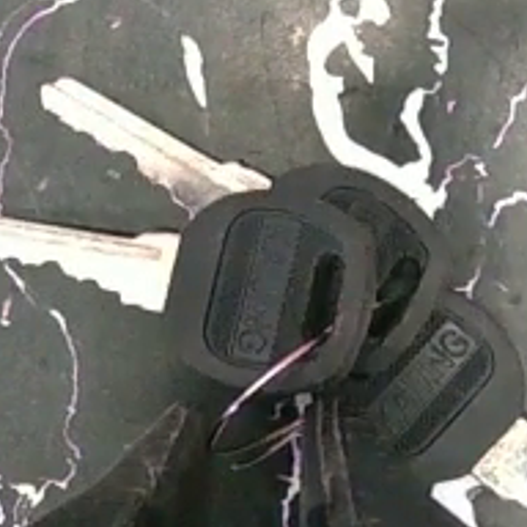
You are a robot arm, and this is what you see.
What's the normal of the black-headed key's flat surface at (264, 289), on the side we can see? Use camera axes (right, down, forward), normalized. (-0.22, 0.02, -0.98)
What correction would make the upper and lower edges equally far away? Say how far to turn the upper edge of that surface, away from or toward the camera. turn it 3° away from the camera
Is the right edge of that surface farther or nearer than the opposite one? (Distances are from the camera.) nearer
